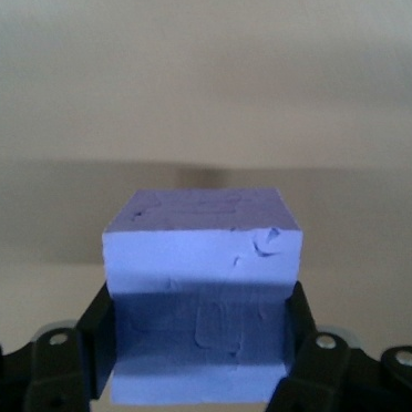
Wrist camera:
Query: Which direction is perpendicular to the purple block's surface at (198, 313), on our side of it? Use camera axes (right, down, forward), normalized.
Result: x=0.00, y=0.26, z=-0.97
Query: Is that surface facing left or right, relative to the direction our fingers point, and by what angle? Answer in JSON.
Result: {"direction": "right", "degrees": 3}
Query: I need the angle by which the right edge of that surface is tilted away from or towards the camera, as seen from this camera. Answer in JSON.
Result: {"direction": "towards", "degrees": 1}
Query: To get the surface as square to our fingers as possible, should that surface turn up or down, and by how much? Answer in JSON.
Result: {"turn": "up", "degrees": 3}
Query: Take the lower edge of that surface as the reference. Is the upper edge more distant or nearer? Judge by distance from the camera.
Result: Nearer
